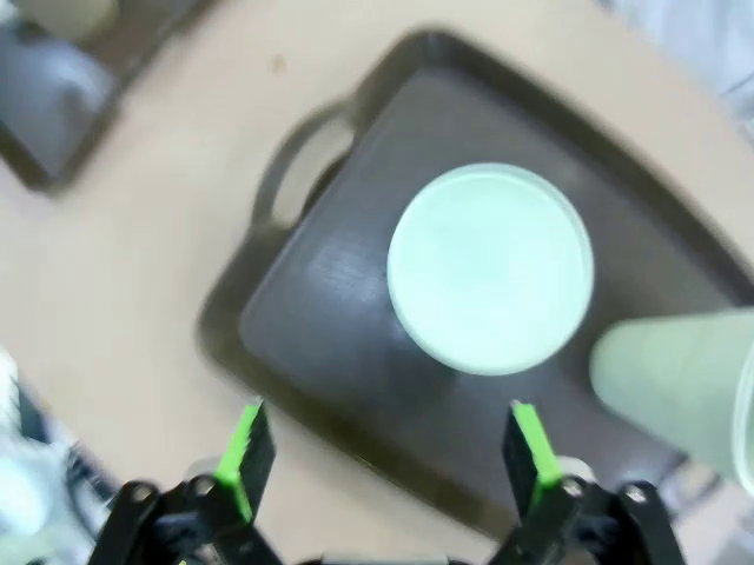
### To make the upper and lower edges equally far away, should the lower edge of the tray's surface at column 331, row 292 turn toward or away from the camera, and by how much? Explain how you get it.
Normal (right, down, forward): x=-0.02, y=-0.04, z=-1.00
Result: Turn it away from the camera by 1°

